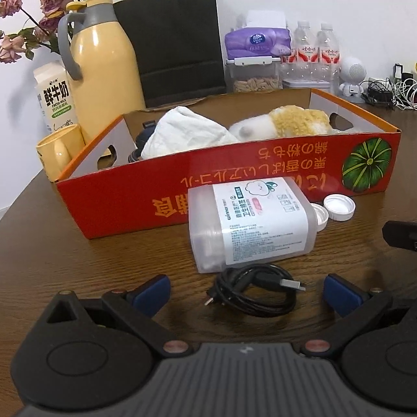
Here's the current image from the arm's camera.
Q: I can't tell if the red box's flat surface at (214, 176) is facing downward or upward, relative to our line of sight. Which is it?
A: down
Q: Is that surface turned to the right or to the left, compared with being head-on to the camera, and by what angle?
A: right by 5 degrees
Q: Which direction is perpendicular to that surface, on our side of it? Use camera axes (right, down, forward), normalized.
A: x=0.06, y=0.63, z=-0.77
